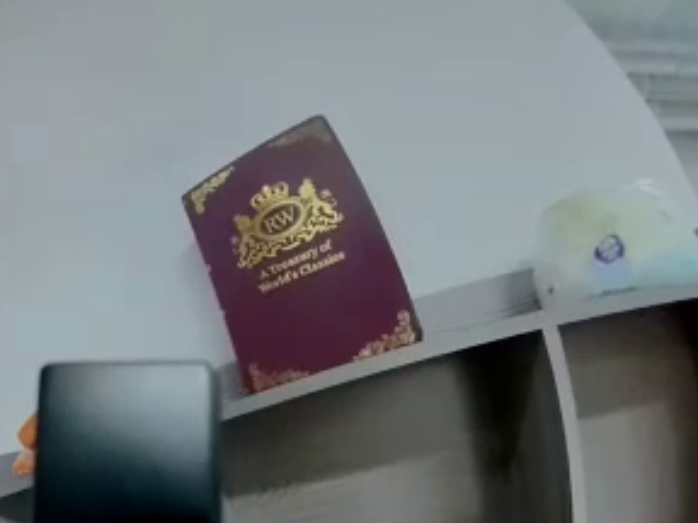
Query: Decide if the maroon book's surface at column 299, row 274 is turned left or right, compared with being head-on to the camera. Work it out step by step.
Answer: Normal (right, down, forward): [-0.17, -0.31, -0.94]
Result: left
